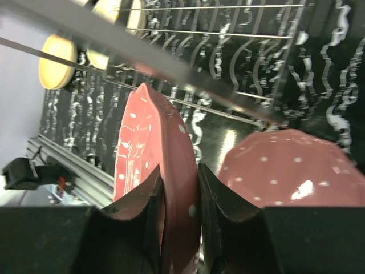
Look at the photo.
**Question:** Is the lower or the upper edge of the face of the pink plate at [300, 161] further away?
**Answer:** the lower edge

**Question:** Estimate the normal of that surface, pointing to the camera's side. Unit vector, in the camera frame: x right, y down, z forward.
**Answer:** [-0.50, 0.08, -0.86]

